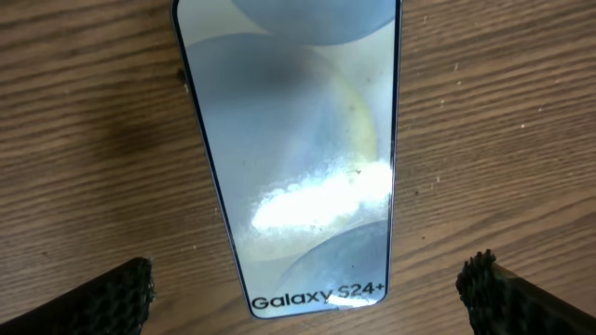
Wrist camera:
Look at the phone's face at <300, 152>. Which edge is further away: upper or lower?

lower

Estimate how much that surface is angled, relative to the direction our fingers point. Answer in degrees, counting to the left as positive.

-6

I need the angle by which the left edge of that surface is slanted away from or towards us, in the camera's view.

towards by 6 degrees

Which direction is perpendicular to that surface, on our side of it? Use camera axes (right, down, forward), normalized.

[0.09, 0.44, -0.89]

